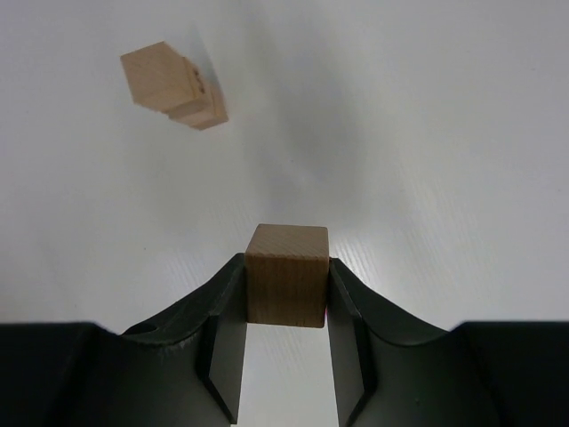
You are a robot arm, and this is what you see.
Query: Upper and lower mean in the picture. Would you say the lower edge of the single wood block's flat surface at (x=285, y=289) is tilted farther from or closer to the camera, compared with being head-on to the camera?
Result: Farther
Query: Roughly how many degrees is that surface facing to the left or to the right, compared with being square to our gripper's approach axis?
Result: 6° left
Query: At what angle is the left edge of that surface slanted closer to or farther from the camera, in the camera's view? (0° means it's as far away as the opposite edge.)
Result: 7° farther
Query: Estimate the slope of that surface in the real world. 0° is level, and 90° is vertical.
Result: 15°
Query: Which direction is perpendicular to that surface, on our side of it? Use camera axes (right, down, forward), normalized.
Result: (-0.11, 0.35, -0.93)
